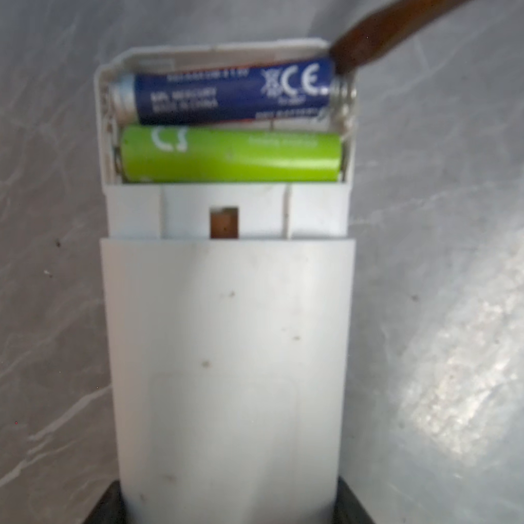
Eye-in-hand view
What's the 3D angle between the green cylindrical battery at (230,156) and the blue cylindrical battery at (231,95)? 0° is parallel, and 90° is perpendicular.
6°.
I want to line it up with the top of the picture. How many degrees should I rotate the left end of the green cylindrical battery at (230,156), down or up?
Turn it 1° down.
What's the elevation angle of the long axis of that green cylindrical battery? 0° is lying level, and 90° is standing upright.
13°.
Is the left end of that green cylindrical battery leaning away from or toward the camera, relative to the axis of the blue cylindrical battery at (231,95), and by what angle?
3° toward.
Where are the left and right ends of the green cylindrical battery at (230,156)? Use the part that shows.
(119,155) and (341,158)
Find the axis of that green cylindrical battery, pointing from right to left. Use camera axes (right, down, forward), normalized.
(-1.00, -0.03, -0.06)
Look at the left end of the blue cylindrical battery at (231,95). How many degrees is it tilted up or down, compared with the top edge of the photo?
6° down.
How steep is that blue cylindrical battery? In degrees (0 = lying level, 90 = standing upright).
10°.
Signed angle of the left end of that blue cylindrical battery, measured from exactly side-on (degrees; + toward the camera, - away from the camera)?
-4
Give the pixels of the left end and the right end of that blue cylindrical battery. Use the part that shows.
(112,106) and (353,83)
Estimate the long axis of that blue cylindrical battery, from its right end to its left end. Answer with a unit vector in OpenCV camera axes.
(-1.00, 0.04, 0.01)
